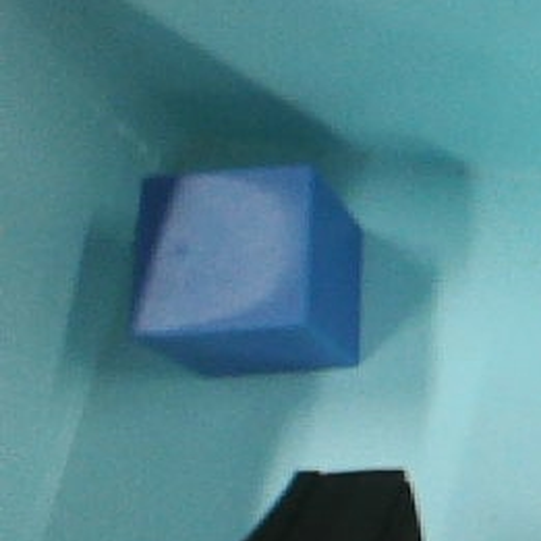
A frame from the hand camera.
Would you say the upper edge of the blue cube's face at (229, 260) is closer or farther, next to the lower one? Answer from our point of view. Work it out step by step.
Normal (right, down, forward): x=-0.33, y=-0.37, z=-0.87
Result: farther
